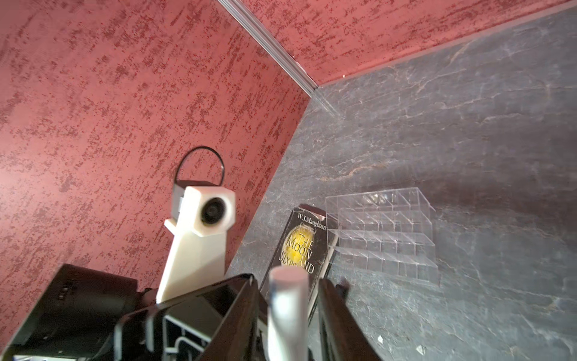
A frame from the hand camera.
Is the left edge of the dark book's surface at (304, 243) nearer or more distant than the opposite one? more distant
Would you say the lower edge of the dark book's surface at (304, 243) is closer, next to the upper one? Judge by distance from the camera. yes
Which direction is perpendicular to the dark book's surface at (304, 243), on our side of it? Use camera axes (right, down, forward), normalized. [-0.73, -0.44, -0.53]
